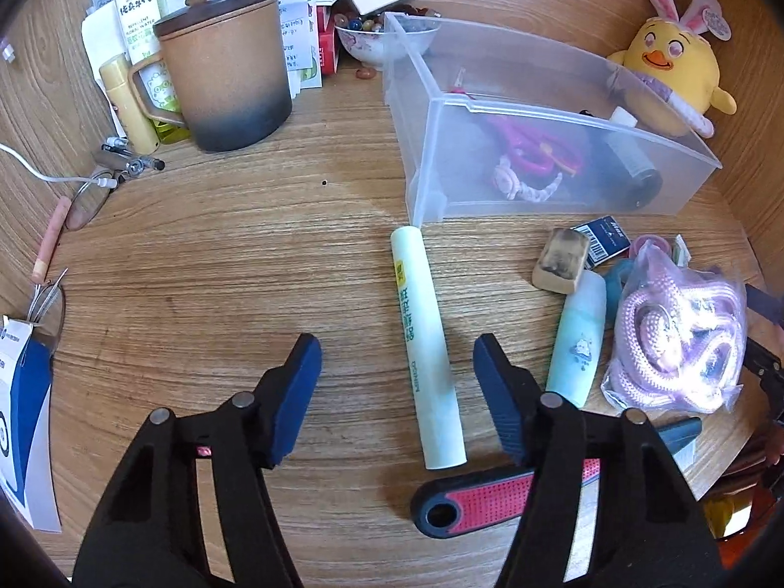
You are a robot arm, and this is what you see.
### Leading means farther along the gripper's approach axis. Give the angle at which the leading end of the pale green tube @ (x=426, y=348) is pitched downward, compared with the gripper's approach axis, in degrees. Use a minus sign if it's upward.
-43

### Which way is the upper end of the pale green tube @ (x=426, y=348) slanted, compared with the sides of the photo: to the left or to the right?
Left

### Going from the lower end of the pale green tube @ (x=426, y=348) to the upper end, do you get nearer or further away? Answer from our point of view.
Further away

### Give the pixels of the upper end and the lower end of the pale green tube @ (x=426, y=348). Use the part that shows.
(x=404, y=226) and (x=447, y=468)

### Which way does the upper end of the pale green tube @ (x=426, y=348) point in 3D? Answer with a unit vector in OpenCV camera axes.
x=-0.12, y=-0.89, z=0.43

